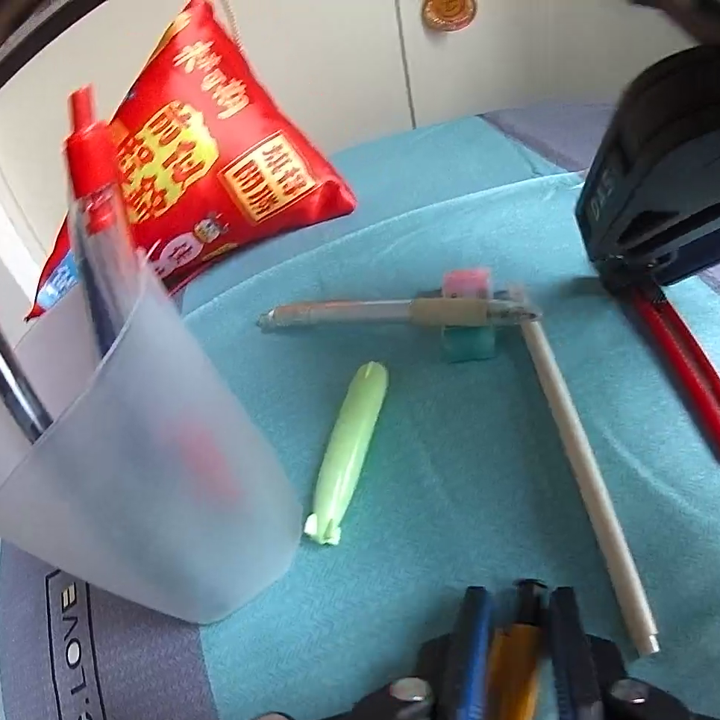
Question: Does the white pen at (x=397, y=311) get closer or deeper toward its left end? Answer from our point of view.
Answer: Deeper.

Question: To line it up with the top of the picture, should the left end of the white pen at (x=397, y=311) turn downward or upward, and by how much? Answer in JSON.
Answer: {"turn": "none", "degrees": 0}

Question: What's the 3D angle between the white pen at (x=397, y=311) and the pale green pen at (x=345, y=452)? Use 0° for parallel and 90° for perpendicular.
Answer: 82 degrees.

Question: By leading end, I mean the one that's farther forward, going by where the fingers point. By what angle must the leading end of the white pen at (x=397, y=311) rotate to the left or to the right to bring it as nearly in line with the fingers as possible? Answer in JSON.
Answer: {"turn": "right", "degrees": 74}

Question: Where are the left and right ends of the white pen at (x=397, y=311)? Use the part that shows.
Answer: (x=258, y=318) and (x=536, y=316)

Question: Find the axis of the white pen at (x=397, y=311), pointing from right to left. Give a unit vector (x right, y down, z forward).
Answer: x=-0.81, y=-0.05, z=0.59

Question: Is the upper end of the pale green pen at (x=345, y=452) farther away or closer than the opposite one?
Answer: Farther away.

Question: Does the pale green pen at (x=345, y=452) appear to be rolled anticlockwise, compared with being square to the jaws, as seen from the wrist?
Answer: No.

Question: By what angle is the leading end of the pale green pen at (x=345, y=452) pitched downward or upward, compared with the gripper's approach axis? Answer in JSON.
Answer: {"direction": "up", "degrees": 50}

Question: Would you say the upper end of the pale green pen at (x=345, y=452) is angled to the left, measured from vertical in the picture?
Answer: No.

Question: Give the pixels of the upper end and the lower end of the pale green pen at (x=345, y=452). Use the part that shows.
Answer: (x=376, y=362) and (x=319, y=543)

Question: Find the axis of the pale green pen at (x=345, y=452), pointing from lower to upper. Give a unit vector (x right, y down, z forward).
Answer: x=0.30, y=-0.76, z=0.57

